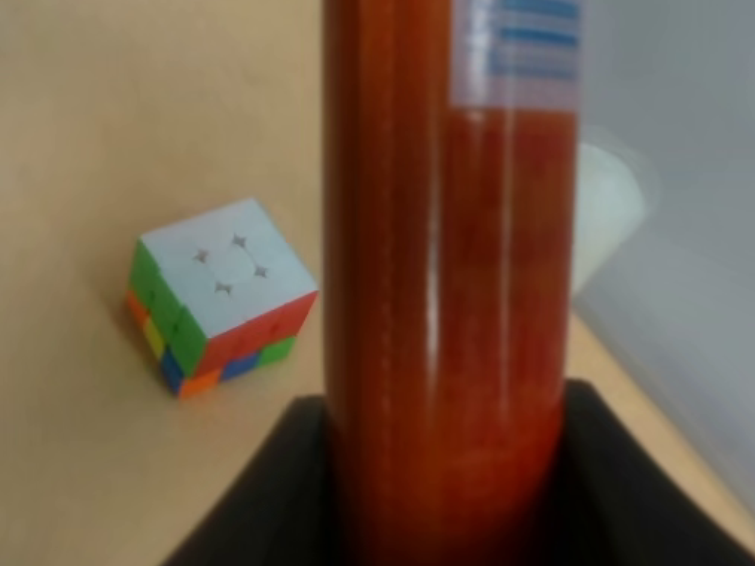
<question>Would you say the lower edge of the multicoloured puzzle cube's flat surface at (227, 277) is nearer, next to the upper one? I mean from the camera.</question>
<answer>Yes.</answer>
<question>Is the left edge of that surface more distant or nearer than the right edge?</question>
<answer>Nearer.</answer>
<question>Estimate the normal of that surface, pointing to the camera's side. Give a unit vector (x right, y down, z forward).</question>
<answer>x=0.28, y=-0.54, z=-0.79</answer>
